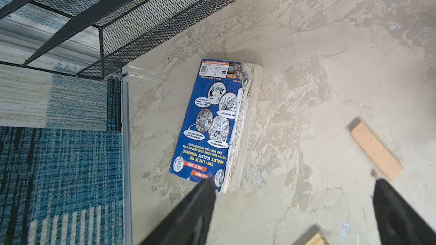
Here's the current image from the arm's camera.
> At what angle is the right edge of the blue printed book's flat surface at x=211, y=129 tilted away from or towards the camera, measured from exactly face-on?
41 degrees towards.
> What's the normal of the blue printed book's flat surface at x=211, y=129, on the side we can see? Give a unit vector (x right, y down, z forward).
x=-0.63, y=-0.10, z=-0.77
